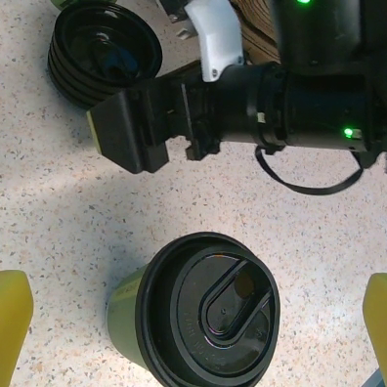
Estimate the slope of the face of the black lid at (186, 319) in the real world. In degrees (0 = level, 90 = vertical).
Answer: 1 degree
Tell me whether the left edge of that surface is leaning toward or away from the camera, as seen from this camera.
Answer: Toward
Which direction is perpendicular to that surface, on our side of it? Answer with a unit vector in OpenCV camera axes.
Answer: [0.50, -0.28, -0.82]
